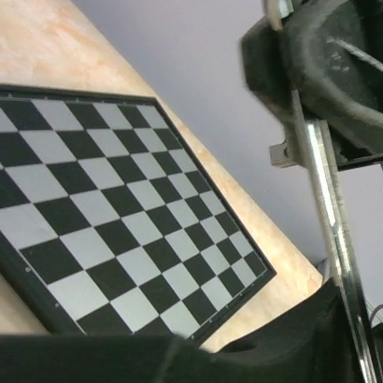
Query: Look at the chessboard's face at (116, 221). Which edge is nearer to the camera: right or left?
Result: Left
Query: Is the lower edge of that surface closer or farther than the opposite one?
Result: Closer
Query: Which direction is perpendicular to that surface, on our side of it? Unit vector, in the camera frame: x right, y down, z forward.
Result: x=0.66, y=-0.52, z=-0.54
